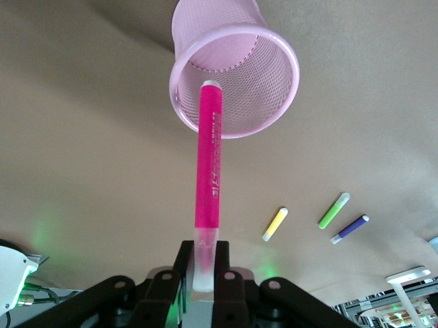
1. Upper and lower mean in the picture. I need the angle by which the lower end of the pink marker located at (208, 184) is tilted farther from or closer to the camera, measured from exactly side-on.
Closer by 3°.
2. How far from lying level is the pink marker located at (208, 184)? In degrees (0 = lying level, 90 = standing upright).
56°.
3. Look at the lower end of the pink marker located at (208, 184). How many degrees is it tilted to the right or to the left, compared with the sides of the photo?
Left by 2°.
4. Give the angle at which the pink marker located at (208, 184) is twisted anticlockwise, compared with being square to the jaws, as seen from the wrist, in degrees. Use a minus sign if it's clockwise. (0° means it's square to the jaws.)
-3
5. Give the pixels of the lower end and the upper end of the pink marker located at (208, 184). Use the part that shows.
(203, 292) and (212, 80)
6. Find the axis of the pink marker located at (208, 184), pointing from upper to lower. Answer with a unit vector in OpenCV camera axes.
(-0.04, 0.99, -0.13)
